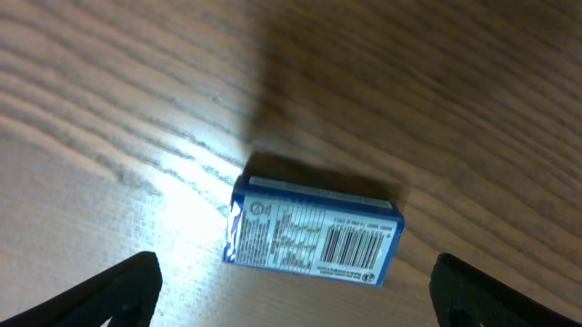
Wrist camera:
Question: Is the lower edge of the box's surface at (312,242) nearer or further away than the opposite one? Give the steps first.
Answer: Normal (right, down, forward): [-0.01, 0.32, -0.95]
Result: further away

